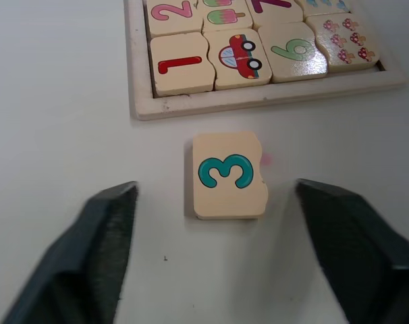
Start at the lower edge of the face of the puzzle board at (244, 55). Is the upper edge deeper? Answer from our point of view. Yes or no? yes
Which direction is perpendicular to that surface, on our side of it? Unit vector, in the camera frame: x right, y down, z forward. x=0.04, y=-0.39, z=-0.92
